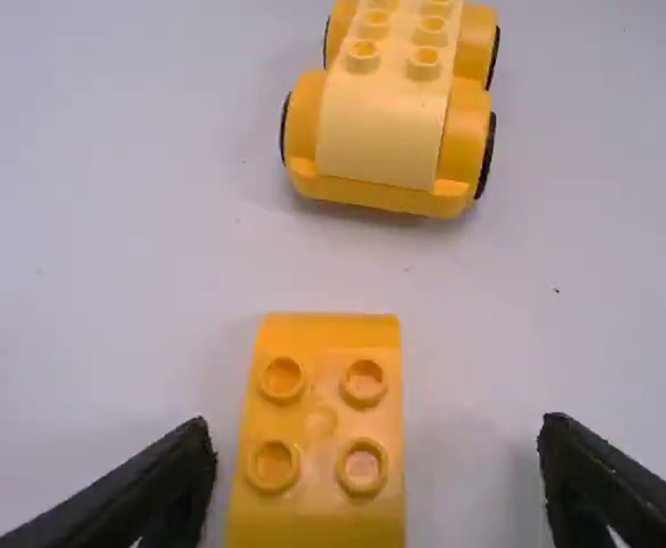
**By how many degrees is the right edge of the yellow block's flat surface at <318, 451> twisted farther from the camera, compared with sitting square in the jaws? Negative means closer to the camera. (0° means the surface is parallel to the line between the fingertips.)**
2

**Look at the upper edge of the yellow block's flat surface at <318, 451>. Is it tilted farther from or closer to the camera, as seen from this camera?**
farther

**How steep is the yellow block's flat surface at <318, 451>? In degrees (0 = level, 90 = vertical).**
1 degree

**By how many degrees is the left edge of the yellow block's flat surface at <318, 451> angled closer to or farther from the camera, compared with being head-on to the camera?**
farther by 5 degrees

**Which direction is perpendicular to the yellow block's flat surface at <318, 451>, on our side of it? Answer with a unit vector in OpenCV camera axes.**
(-0.05, -0.52, -0.85)

